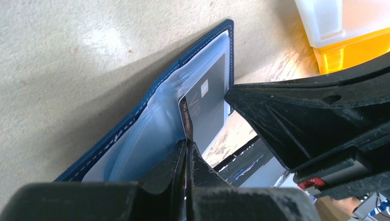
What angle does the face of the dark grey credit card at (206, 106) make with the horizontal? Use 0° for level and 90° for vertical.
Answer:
8 degrees
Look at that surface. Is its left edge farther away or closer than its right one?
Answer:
Closer
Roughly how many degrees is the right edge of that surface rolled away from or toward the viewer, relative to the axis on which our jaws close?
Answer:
Away from the viewer by 49 degrees
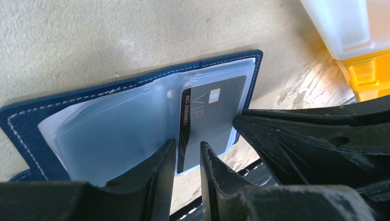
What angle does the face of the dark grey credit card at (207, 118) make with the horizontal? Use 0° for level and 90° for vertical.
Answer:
3 degrees
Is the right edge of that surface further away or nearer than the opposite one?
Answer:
Further away
